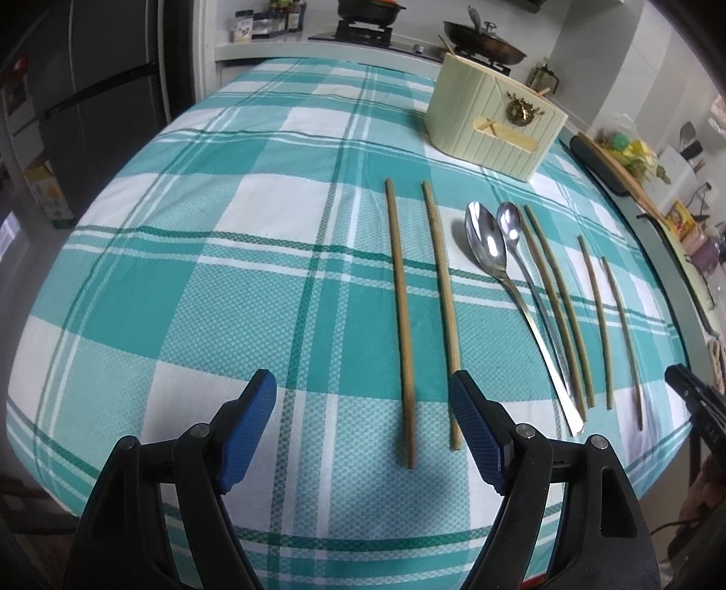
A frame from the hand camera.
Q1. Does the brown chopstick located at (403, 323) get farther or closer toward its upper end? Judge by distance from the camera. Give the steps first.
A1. Ends: upper (388, 178); lower (411, 468)
Axis, lower to upper (right, down, forward): (0.00, -0.83, 0.55)
Result: Farther

